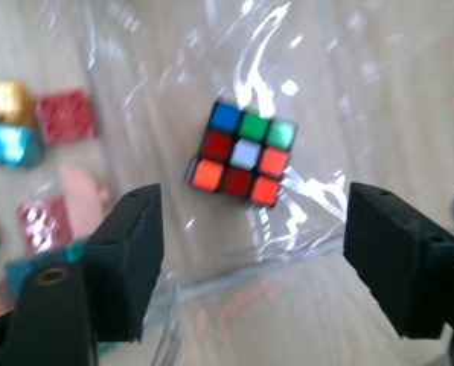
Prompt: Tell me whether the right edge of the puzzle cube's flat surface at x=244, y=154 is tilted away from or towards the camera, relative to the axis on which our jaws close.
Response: away

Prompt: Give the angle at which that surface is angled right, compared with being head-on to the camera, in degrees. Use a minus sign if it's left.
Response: 15

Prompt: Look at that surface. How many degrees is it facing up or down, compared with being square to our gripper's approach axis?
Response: up by 20°

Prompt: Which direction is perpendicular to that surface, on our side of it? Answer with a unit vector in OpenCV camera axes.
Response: (0.20, -0.04, -0.98)

